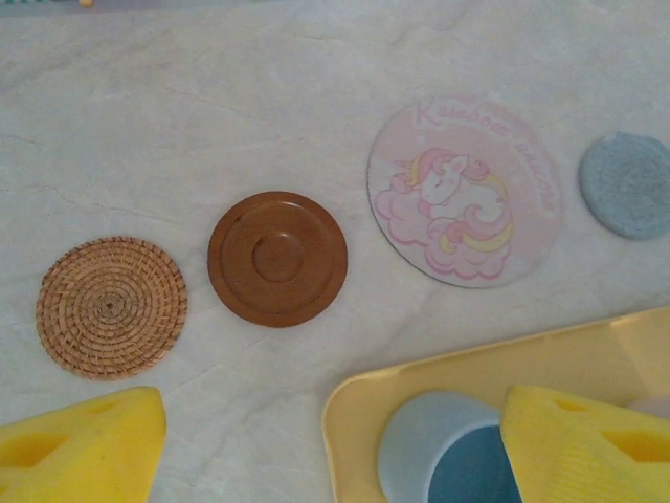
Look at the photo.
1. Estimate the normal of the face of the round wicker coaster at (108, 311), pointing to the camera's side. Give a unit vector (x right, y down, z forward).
(0.13, -0.20, -0.97)
